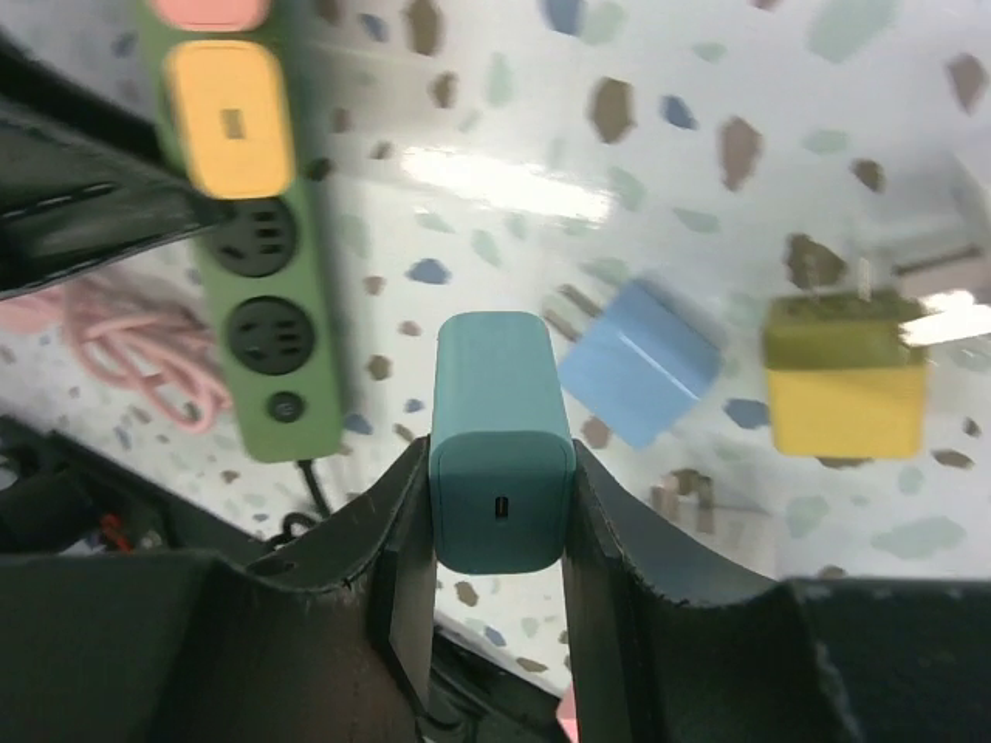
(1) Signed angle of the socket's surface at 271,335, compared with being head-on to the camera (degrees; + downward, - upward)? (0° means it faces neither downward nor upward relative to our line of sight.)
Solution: 25
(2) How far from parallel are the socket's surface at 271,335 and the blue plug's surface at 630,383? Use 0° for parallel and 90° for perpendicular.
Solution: 40°
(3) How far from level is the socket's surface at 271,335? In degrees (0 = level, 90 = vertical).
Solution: 40°
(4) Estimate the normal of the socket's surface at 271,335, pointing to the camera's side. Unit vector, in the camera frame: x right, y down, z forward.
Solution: x=0.24, y=0.47, z=-0.85
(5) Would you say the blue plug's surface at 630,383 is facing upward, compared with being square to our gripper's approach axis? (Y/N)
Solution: Y
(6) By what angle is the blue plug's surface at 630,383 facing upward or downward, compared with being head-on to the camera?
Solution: 26° down
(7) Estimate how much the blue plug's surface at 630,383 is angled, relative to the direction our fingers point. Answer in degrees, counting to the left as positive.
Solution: 27
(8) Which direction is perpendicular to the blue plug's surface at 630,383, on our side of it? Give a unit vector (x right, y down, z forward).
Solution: x=-0.45, y=0.41, z=-0.80
